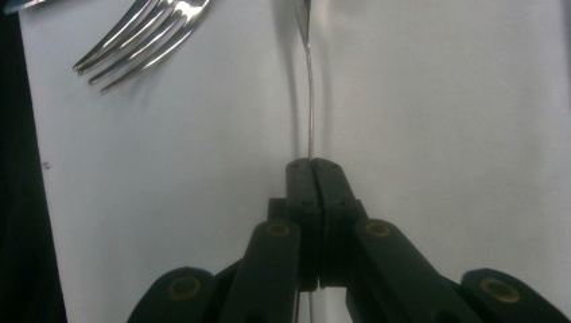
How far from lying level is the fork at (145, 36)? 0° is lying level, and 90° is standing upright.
0°
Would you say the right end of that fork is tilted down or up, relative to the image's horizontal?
up
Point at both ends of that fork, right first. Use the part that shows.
(213, 11) and (70, 64)
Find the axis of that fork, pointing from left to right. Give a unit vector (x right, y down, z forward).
x=0.94, y=-0.35, z=0.02
